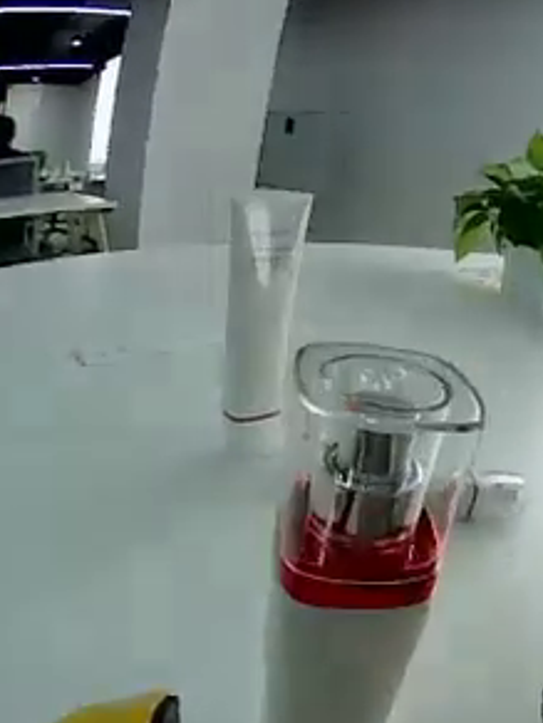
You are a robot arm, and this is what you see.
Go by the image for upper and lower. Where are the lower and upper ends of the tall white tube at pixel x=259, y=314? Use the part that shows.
x=246, y=439 and x=276, y=190
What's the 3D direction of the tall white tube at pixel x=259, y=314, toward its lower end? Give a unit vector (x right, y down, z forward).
[-0.11, 0.94, 0.32]
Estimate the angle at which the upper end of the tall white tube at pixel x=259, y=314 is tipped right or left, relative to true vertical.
Right by 1 degree
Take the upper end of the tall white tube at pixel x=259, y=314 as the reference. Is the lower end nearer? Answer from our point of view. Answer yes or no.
No
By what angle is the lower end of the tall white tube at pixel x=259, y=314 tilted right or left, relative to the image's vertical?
Left by 7 degrees
